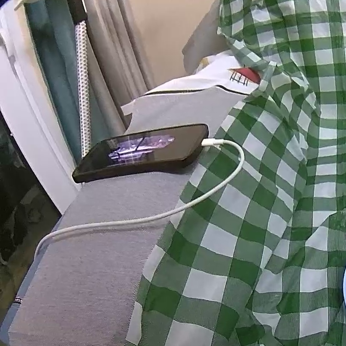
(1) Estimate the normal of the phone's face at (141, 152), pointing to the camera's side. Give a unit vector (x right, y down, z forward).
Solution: [-0.28, -0.80, -0.54]
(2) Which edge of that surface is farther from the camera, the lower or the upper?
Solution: upper
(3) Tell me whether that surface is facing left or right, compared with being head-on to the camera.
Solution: left
